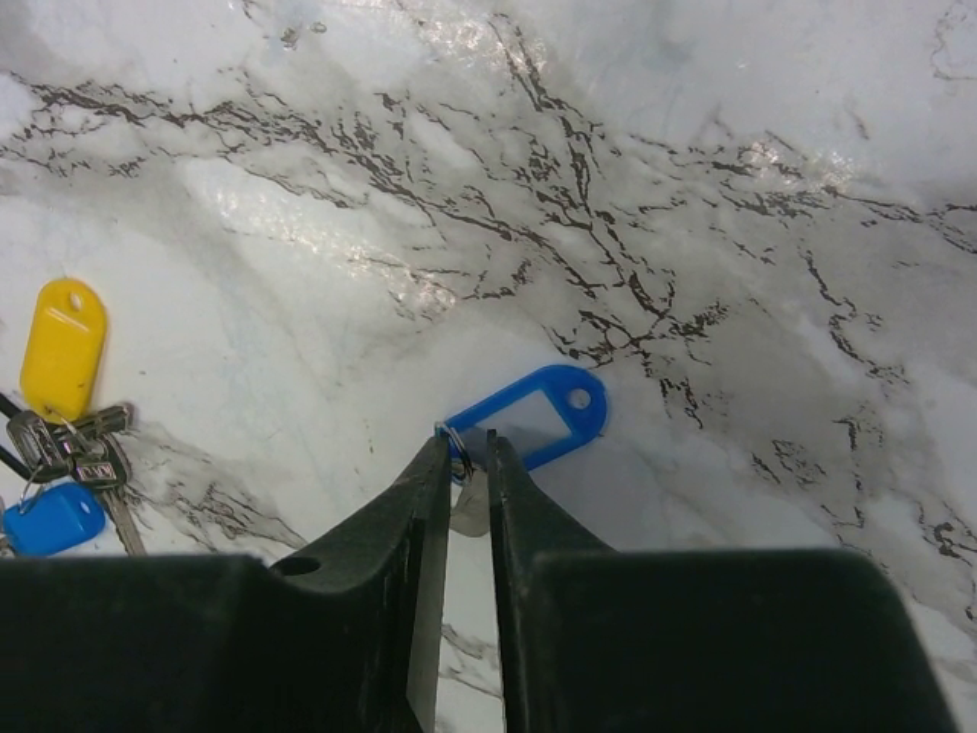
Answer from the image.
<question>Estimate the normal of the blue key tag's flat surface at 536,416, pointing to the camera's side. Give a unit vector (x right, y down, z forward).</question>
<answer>x=-0.27, y=0.32, z=-0.91</answer>
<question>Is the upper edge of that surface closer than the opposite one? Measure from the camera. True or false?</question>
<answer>true</answer>
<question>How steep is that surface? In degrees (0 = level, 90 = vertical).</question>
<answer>0 deg</answer>
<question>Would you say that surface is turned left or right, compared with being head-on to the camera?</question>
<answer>left</answer>
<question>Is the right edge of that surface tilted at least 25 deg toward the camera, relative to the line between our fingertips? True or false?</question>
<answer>false</answer>
